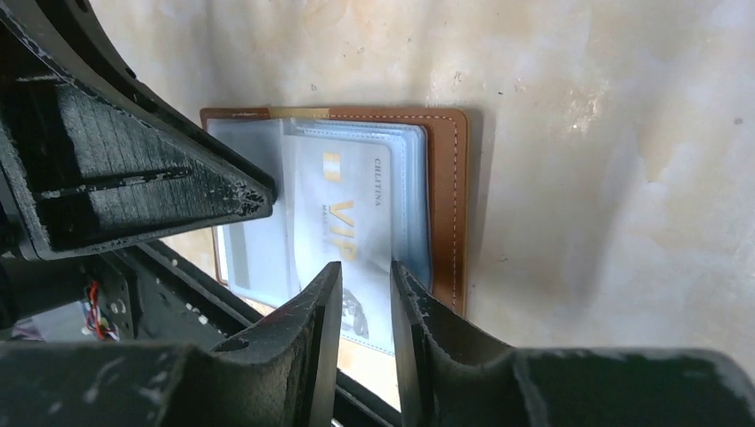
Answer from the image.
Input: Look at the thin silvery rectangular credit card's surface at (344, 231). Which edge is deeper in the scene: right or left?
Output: The left edge
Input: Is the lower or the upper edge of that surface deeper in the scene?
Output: The lower edge
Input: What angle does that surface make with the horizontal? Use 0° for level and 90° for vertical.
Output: 2 degrees
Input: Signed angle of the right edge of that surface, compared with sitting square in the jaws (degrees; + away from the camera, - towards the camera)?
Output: -34
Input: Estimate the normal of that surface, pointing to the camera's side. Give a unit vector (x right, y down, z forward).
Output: x=-0.55, y=0.24, z=-0.80
